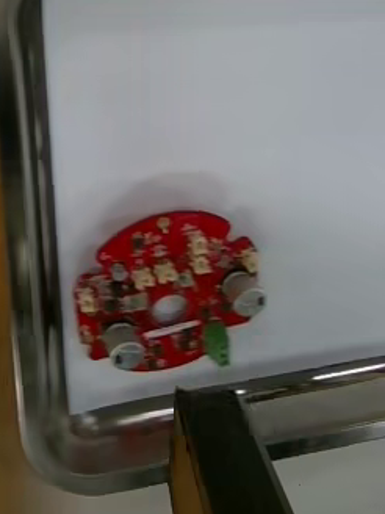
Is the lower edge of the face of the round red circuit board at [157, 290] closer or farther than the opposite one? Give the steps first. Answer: Normal (right, down, forward): x=0.36, y=0.54, z=-0.76
Result: farther
